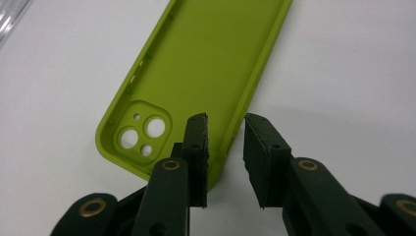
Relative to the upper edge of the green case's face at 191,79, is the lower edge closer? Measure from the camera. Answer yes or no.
yes
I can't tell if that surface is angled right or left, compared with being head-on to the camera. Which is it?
left
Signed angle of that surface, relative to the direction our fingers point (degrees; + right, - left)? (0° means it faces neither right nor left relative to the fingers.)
-11
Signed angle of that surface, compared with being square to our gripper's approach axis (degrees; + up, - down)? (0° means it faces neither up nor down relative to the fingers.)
31
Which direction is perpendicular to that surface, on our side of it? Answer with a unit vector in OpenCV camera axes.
x=-0.16, y=-0.24, z=-0.96
